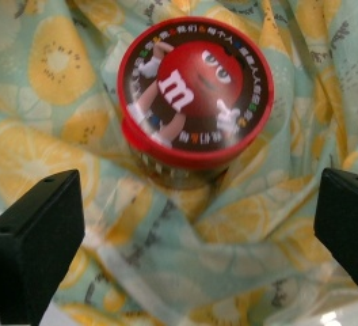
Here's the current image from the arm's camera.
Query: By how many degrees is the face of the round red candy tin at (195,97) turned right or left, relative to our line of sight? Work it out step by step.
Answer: Normal (right, down, forward): (0.07, -0.24, -0.97)
Result: right by 8°
